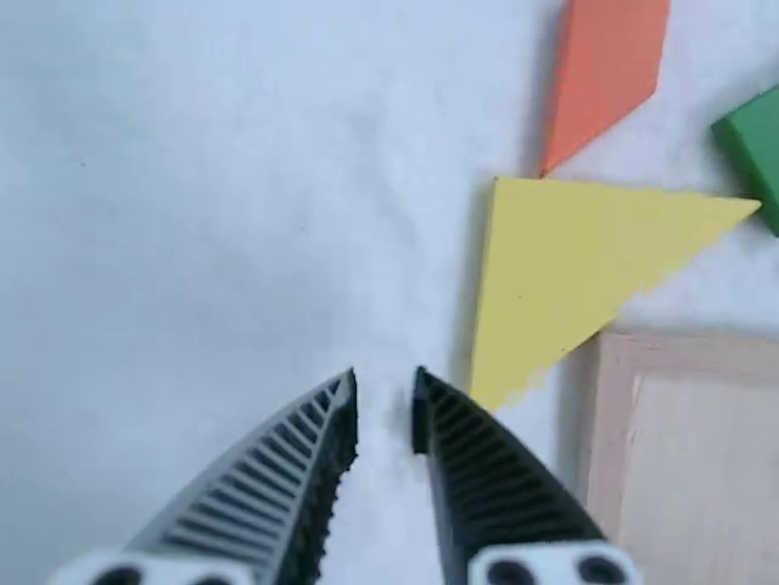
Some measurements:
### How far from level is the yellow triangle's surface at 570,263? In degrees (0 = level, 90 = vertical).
2 deg

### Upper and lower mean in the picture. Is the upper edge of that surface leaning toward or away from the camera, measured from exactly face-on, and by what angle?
2 deg toward

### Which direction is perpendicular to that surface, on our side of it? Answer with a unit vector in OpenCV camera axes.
[-0.07, 0.08, -0.99]

